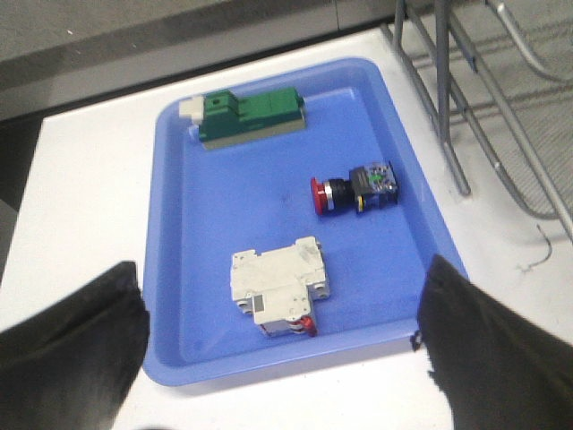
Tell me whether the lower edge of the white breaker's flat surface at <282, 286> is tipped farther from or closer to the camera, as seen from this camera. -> closer
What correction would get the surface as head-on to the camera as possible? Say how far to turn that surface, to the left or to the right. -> turn it right by 13°
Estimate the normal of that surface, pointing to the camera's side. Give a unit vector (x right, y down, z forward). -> x=-0.20, y=-0.53, z=-0.82
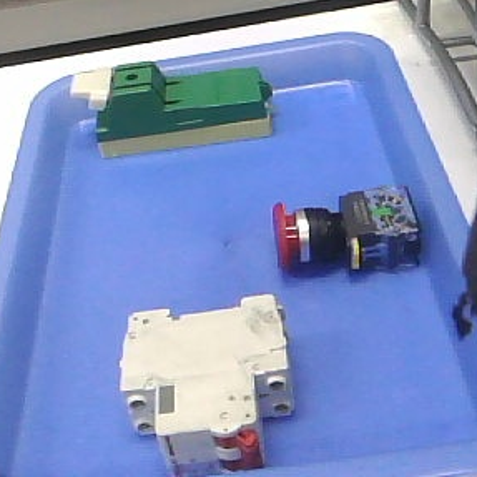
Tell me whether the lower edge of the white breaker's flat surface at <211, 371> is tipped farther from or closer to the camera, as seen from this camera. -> closer
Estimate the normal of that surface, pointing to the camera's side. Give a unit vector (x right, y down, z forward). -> x=-0.13, y=-0.68, z=-0.72
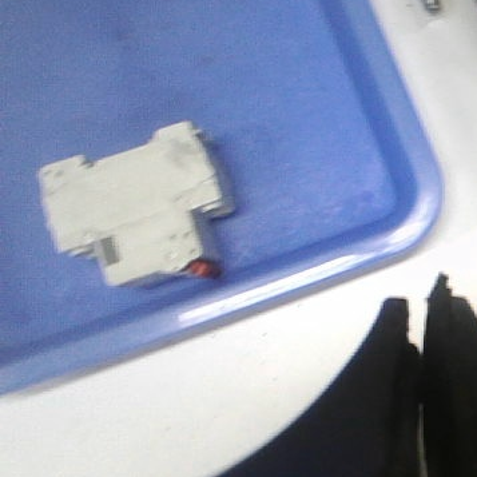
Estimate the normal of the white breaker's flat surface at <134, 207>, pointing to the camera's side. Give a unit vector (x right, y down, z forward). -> x=-0.23, y=-0.11, z=-0.97
